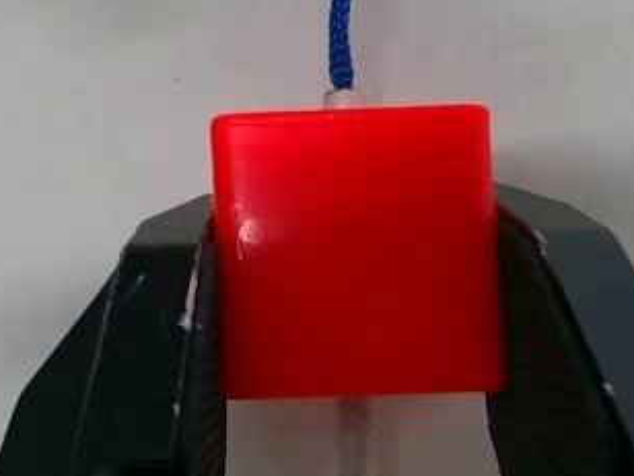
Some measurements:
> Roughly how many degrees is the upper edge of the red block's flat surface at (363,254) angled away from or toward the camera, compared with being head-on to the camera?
1 degree toward
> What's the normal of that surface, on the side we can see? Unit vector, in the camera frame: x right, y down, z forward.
(-0.04, -0.01, -1.00)
